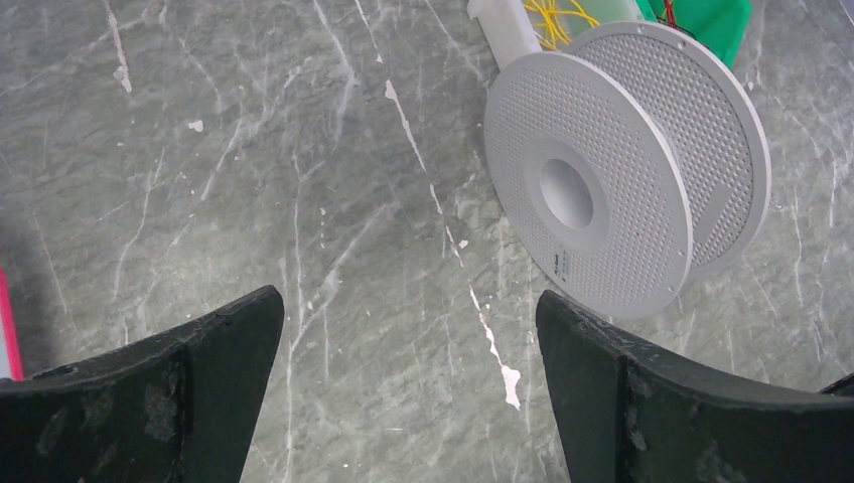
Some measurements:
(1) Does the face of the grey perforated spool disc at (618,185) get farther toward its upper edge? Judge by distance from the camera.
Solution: no
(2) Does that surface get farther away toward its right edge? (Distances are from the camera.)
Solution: no
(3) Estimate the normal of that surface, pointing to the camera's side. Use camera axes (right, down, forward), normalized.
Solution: (-0.86, 0.44, -0.24)
